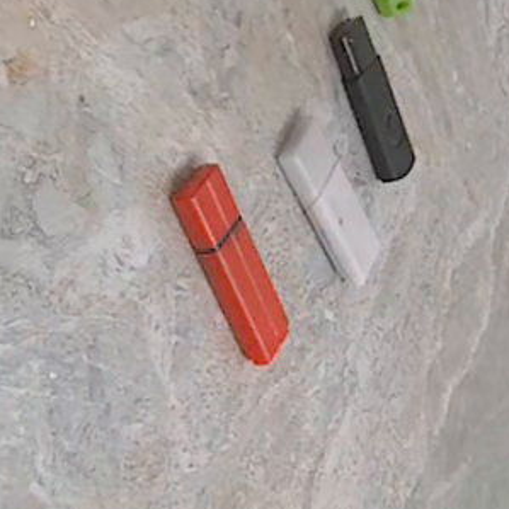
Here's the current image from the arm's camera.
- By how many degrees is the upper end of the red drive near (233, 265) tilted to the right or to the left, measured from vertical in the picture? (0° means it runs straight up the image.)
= 25 degrees to the left
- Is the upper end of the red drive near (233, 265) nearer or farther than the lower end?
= nearer
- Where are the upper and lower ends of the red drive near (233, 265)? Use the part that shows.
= (190, 172) and (276, 359)
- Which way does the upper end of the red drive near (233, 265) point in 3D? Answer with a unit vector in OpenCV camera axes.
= (-0.39, -0.80, -0.45)
